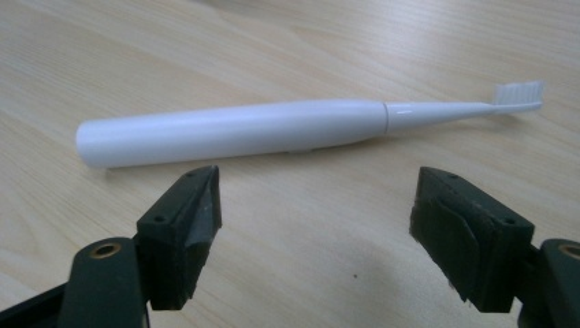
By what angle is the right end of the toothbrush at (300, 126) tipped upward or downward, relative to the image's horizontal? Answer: Up by 6°.
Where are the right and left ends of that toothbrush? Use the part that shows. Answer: (542, 103) and (77, 149)
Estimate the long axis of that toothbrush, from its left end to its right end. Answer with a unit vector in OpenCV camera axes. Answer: x=0.99, y=-0.11, z=0.06
